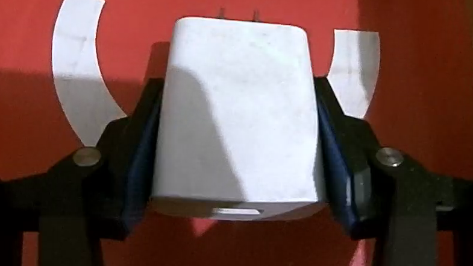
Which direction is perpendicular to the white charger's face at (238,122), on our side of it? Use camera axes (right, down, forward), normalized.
[0.13, -0.40, -0.91]

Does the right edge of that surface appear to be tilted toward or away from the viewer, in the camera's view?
Away from the viewer

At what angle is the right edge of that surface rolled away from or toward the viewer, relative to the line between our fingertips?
7 degrees away from the viewer

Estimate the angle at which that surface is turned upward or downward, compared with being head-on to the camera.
26 degrees upward

